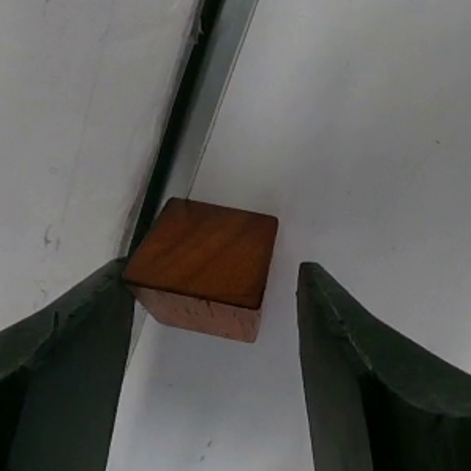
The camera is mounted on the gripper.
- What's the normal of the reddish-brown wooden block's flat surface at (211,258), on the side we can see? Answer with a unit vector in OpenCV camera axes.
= [0.08, -0.83, -0.55]
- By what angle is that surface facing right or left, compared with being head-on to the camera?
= right by 6°
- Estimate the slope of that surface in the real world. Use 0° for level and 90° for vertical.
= 86°
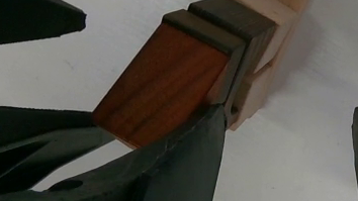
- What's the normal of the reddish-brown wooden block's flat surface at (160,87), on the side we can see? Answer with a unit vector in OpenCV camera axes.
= [-0.17, -0.26, -0.95]
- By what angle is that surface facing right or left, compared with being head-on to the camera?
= left by 13°
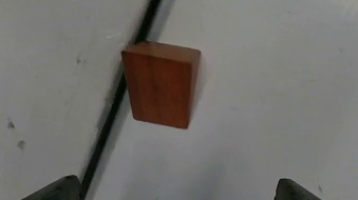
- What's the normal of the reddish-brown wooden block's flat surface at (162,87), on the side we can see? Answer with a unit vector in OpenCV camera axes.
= [-0.21, 0.83, -0.52]
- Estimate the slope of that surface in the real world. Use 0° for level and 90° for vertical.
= 43°
